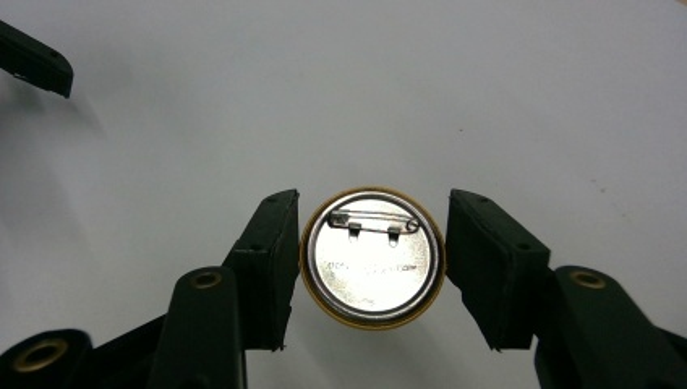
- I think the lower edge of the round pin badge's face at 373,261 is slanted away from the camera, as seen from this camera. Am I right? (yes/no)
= No
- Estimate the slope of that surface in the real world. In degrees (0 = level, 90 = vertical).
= 5°
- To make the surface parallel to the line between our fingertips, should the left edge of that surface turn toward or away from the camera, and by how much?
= Turn it 1° toward the camera
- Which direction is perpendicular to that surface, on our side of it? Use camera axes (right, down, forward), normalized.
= x=-0.01, y=-0.40, z=-0.92
